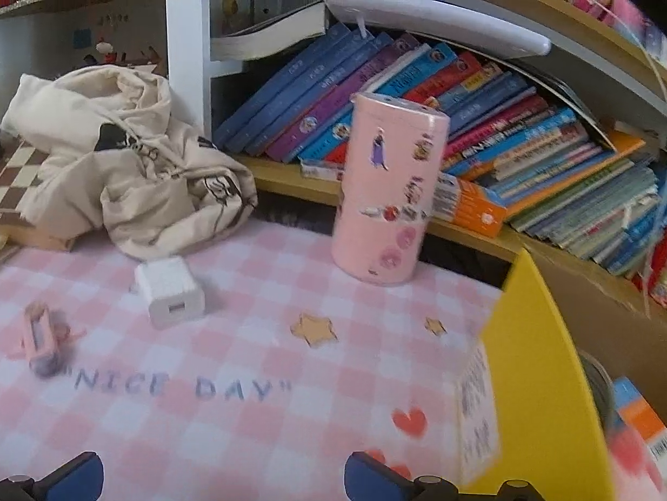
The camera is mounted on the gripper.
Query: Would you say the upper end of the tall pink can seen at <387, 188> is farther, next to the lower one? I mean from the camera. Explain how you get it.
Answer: Ends: upper <401, 95>; lower <368, 282>
Axis, lower to upper (right, down, forward): (0.15, -0.88, -0.46)
Result: Nope.
